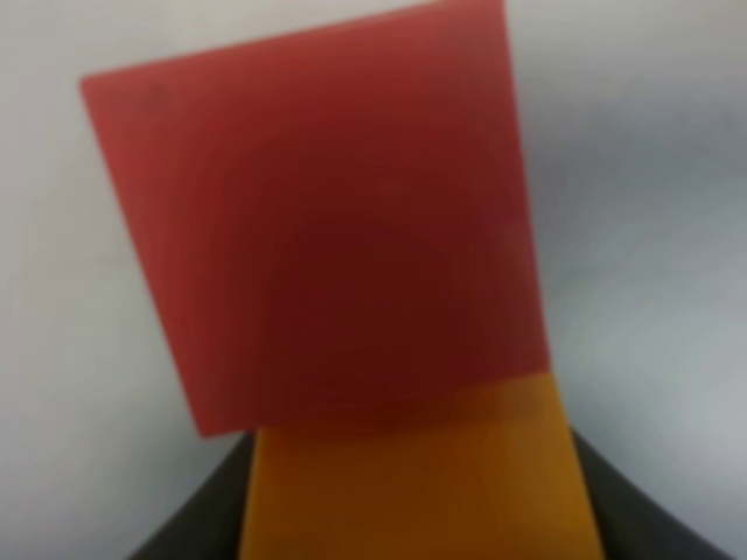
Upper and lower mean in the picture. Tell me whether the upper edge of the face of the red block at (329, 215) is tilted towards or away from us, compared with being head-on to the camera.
Towards.

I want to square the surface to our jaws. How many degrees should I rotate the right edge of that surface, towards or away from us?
Turn it towards us by 1 deg.

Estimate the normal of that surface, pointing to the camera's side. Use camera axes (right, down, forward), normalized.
[0.02, 0.35, -0.94]

